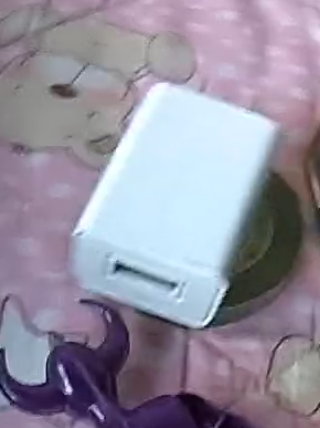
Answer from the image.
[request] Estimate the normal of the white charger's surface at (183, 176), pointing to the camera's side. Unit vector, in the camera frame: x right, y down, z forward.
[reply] [0.08, -0.55, -0.83]
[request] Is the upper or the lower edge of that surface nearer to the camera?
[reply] lower
